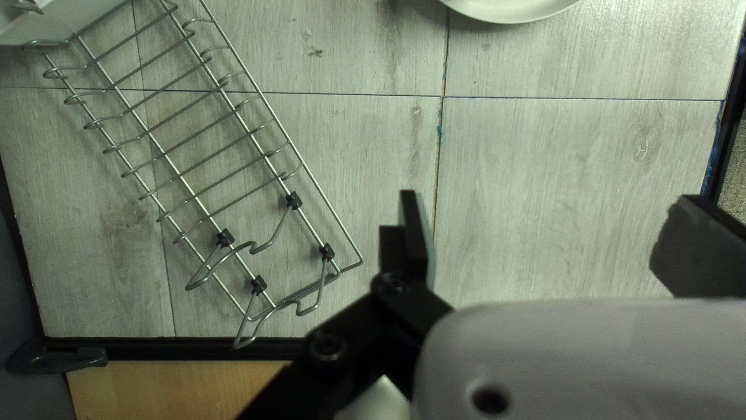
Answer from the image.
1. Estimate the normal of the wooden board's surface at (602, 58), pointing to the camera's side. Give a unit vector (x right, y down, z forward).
[0.04, 0.31, -0.95]
